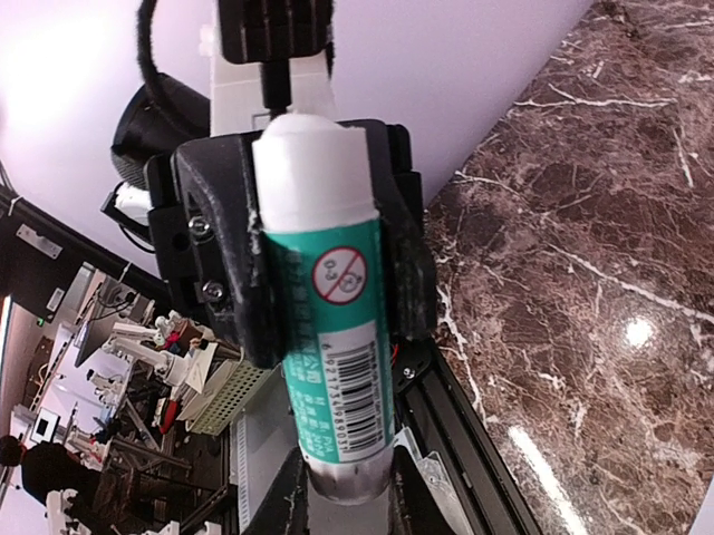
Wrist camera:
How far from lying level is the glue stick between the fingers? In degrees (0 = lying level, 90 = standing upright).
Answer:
42 degrees.
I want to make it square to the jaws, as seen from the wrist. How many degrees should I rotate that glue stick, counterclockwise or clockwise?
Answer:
Turn it 7 degrees clockwise.
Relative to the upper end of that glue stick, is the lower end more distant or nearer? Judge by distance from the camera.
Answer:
More distant.
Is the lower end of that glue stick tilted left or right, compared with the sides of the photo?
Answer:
Right.
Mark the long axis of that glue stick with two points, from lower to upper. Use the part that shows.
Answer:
[361, 503] and [302, 112]
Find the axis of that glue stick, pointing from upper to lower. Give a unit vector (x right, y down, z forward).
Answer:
x=0.11, y=0.95, z=0.29
